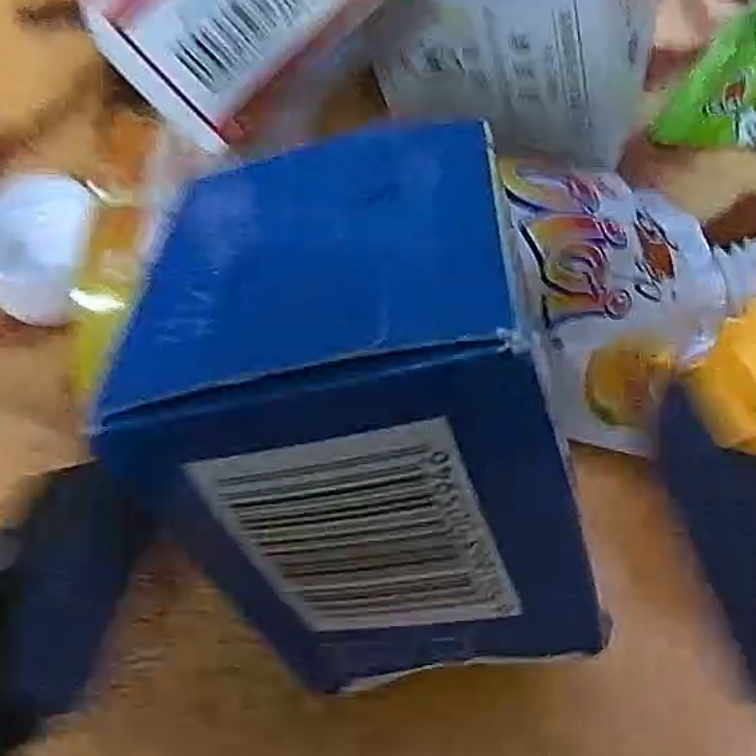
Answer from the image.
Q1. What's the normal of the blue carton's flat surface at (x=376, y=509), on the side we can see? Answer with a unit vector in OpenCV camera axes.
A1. x=-0.05, y=0.65, z=-0.76

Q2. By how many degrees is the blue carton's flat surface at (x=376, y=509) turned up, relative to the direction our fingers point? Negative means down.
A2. -12

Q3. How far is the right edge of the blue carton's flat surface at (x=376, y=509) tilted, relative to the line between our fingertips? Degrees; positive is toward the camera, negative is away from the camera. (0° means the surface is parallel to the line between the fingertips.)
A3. 1

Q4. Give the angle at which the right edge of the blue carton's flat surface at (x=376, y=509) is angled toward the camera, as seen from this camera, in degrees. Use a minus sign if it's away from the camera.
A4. 5

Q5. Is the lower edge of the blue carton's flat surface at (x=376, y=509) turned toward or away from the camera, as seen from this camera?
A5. Away from the camera.

